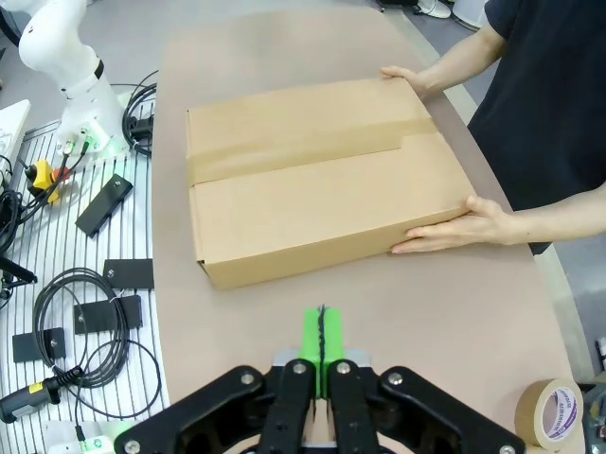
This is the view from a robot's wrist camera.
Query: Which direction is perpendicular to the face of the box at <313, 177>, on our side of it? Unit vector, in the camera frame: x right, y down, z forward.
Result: x=0.04, y=-0.45, z=-0.89
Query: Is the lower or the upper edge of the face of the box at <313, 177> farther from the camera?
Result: upper
